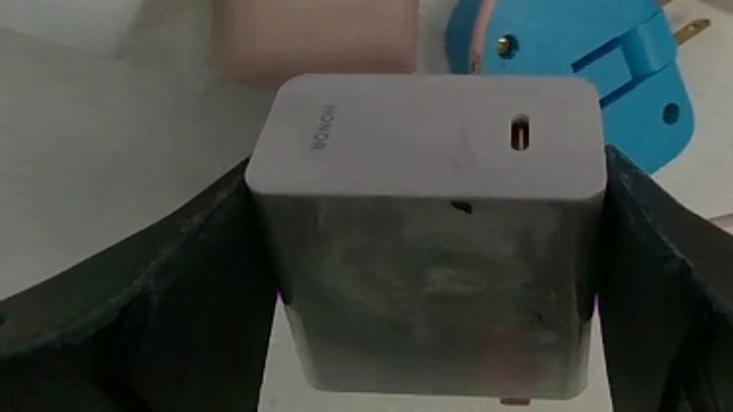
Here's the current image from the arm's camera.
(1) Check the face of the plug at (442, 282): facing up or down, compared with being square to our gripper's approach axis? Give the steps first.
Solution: Normal (right, down, forward): [-0.16, 0.74, -0.66]
Fingers: [0.08, -0.87, 0.48]
Result: up
